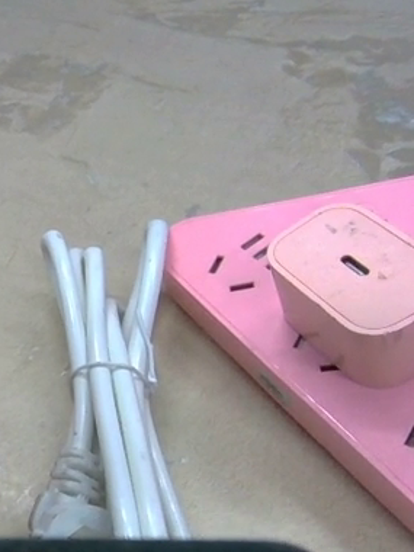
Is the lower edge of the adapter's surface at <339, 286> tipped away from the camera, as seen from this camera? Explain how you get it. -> Normal (right, down, forward): (-0.13, -0.49, -0.86)
Result: No.
